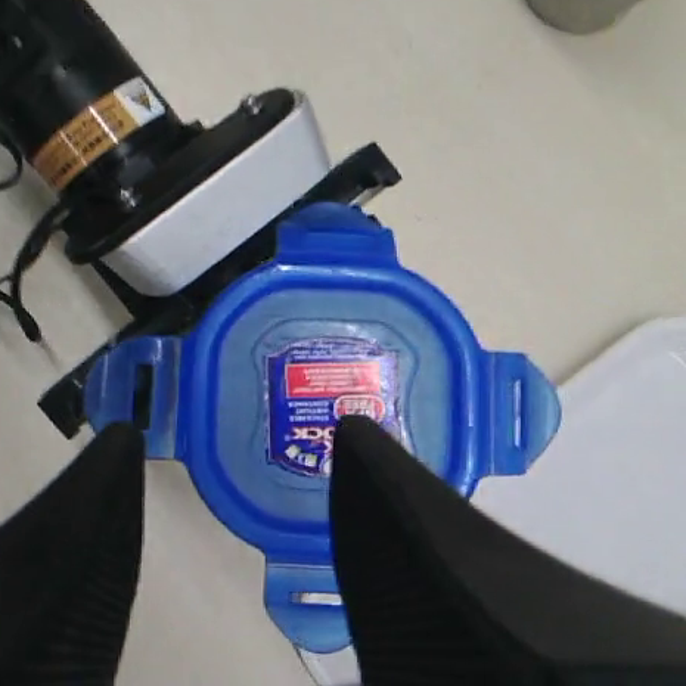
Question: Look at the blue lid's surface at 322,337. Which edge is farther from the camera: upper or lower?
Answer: The upper edge.

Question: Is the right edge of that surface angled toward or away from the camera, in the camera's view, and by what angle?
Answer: Away from the camera by 4 degrees.

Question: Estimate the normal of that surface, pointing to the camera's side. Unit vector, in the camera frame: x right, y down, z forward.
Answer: [0.09, -0.13, -0.99]

